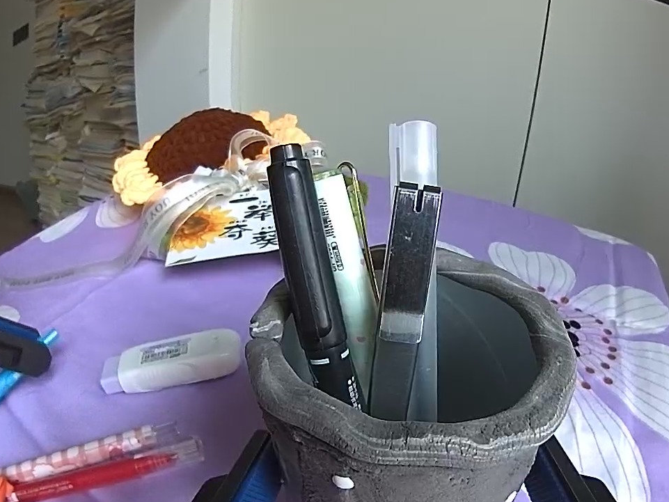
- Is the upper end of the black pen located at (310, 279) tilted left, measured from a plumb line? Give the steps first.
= Ends: upper (283, 144); lower (343, 414)
Axis, lower to upper (right, down, forward): x=-0.20, y=-0.97, z=-0.14
Up: x=0.01, y=-0.89, z=-0.46
Result: yes
